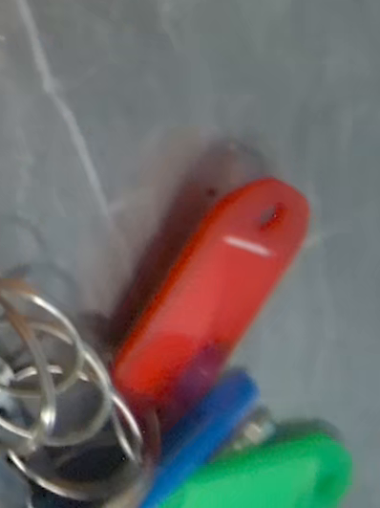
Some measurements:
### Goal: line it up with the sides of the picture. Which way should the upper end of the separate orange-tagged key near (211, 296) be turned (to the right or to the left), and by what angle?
Turn it left by 33 degrees

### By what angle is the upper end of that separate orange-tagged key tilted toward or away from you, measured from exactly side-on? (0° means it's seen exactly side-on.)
Toward by 8 degrees

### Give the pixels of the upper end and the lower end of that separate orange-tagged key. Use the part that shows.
(286, 183) and (136, 409)

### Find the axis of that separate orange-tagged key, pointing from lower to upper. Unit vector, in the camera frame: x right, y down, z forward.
[0.56, -0.82, -0.12]

